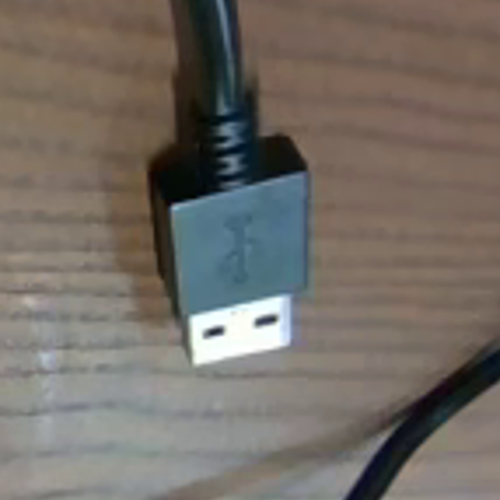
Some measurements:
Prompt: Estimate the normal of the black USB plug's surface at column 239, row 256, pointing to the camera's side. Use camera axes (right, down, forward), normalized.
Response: [0.48, 0.67, -0.57]

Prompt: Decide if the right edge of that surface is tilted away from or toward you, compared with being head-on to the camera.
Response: away from me

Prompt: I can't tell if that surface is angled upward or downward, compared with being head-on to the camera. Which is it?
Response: downward

